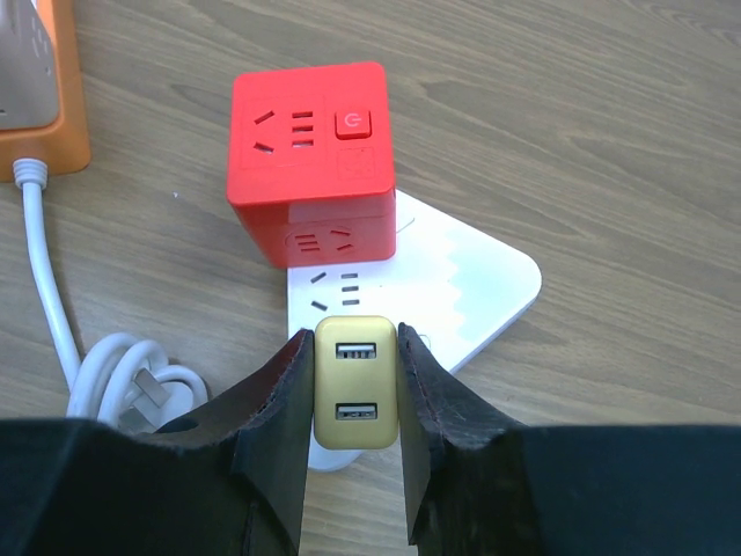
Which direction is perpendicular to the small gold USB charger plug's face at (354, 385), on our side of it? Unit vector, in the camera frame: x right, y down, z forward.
(0.14, -0.21, -0.97)

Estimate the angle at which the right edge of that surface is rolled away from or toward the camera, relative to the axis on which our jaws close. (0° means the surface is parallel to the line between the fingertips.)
away from the camera by 9 degrees

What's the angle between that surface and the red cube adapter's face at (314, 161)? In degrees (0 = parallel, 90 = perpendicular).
10 degrees

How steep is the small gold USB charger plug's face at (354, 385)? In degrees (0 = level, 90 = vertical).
8 degrees

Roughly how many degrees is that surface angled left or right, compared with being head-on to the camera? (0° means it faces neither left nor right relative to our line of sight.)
right by 6 degrees

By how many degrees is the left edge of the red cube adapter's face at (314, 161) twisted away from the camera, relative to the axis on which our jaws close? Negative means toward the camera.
-4

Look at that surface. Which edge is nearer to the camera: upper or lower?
the lower edge

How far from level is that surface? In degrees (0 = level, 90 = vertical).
6 degrees

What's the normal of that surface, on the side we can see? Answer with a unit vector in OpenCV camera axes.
(0.05, -0.36, -0.93)

